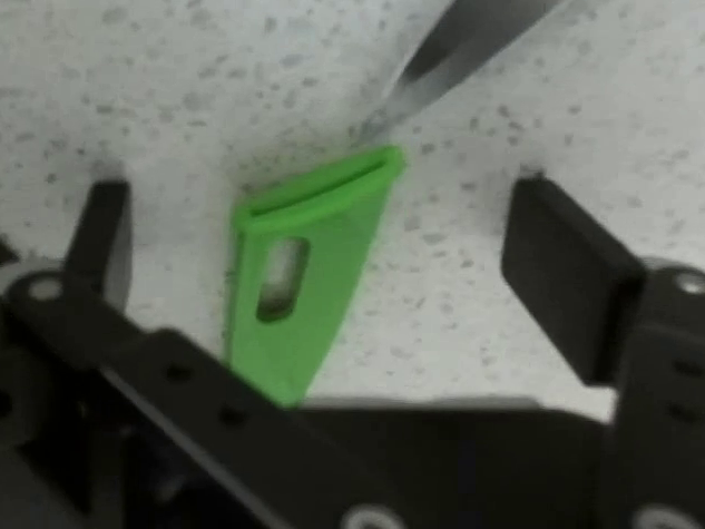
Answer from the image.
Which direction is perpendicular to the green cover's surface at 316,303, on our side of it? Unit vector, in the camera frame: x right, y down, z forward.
[0.31, 0.69, -0.65]
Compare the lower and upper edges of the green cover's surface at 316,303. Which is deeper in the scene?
the lower edge
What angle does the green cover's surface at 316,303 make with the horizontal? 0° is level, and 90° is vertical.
7 degrees
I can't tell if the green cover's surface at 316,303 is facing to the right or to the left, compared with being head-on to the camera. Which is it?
to the right
